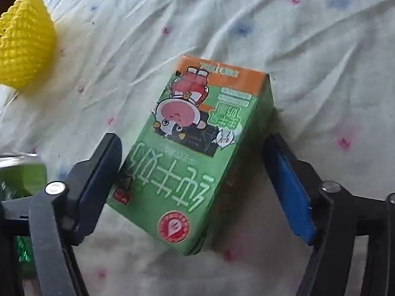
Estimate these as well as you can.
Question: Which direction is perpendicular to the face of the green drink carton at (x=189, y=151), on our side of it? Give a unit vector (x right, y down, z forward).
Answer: x=-0.34, y=-0.25, z=-0.90

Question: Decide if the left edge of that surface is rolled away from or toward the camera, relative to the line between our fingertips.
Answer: away from the camera

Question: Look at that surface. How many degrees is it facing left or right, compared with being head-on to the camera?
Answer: 22° left

